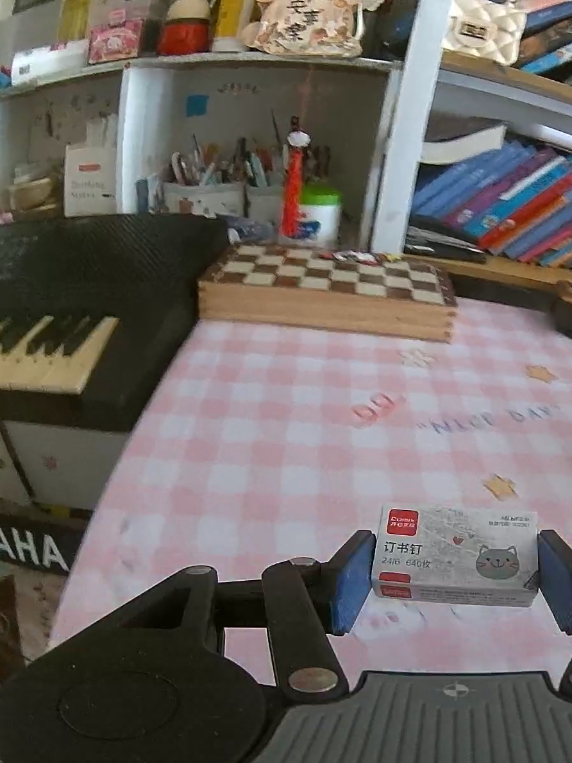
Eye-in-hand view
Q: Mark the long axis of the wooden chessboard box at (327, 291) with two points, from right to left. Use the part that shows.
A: (456, 310) and (200, 278)
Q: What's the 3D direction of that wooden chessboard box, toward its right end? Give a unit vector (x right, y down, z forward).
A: x=0.98, y=0.13, z=-0.14
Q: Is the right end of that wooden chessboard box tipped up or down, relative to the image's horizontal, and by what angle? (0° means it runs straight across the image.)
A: 7° down.
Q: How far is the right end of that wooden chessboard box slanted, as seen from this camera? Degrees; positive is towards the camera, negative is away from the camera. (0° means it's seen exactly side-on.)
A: 5
